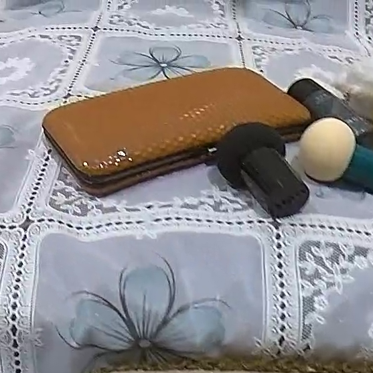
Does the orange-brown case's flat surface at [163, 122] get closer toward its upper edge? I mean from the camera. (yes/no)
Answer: No
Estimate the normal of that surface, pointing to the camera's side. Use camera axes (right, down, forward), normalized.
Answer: x=0.06, y=-0.75, z=-0.66
